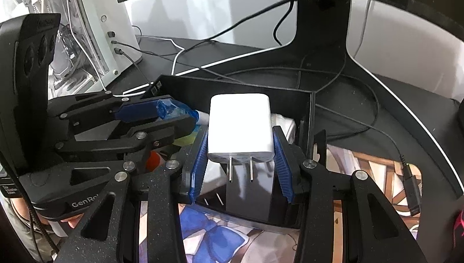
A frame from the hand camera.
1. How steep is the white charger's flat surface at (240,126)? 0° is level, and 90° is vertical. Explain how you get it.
Normal (right, down, forward): (-0.11, -0.44, -0.89)
Up: (-0.13, -0.59, -0.80)
Result: 10 degrees.
